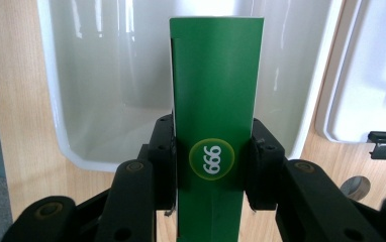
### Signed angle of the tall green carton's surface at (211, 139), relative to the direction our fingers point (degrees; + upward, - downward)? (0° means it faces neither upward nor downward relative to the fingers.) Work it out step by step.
Normal (right, down, forward): x=0.04, y=0.29, z=-0.96
Fingers: x=-0.02, y=-0.31, z=0.95
Result: 1

